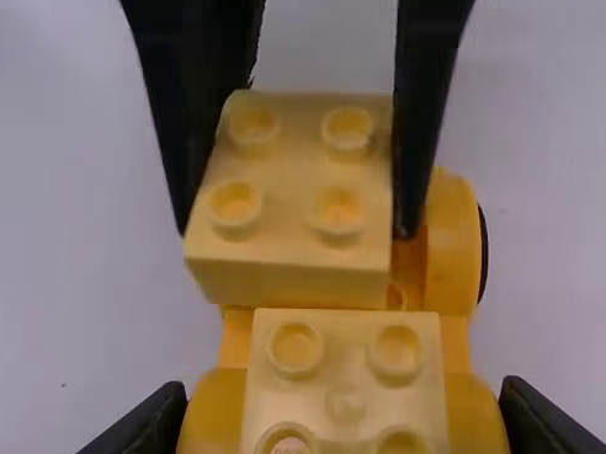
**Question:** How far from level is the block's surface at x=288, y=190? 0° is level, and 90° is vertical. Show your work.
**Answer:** Normal (right, down, forward): (-0.05, -0.47, -0.88)
Up: (-0.06, -0.50, -0.87)
Result: 2°

